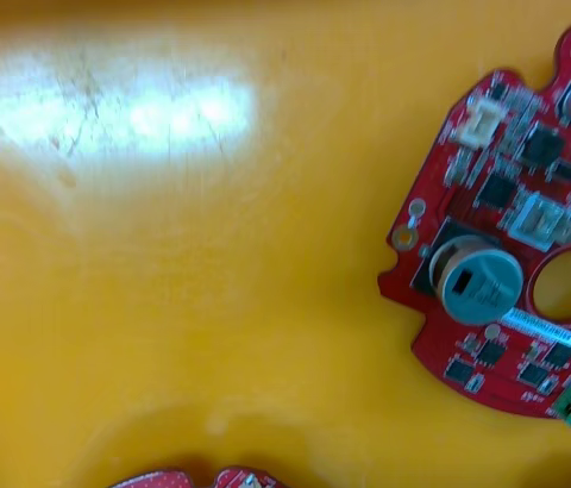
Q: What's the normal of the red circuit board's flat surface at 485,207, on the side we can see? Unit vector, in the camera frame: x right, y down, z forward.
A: (-0.07, 0.25, -0.97)
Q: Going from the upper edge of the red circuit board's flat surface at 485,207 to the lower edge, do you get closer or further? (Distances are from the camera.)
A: Further.
